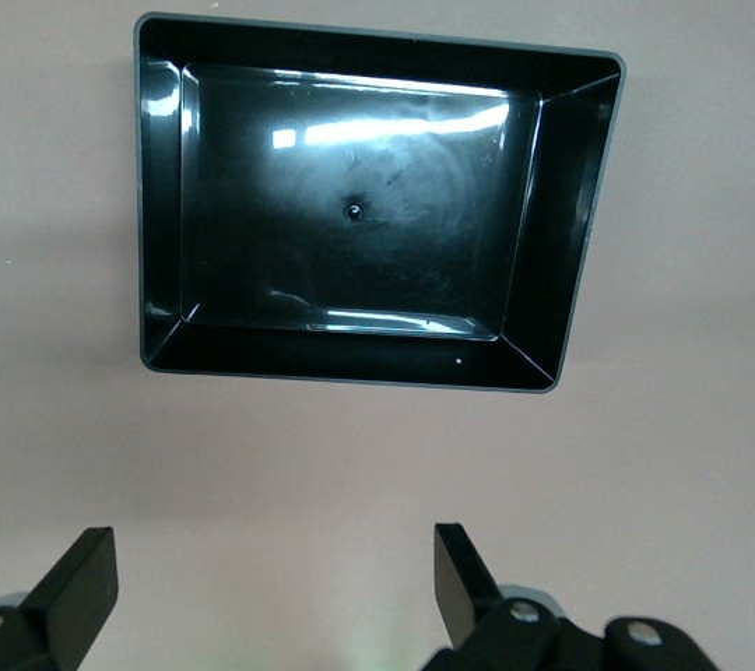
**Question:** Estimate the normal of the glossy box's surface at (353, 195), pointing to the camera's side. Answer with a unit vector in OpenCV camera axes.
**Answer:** [0.14, 0.29, -0.95]

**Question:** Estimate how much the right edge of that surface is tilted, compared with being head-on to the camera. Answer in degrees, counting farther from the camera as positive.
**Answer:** 5

